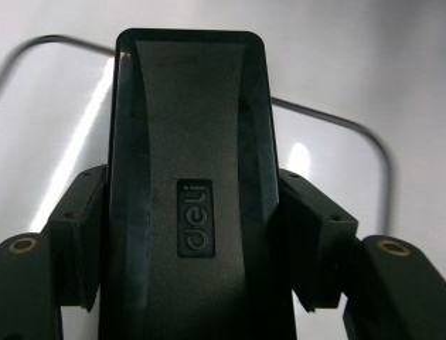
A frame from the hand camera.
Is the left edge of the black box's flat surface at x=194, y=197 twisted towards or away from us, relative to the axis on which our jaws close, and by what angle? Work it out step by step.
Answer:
Normal (right, down, forward): x=0.22, y=-0.30, z=-0.93
Line between the fingertips: x=0.98, y=0.00, z=0.20
Result: 2° towards us.
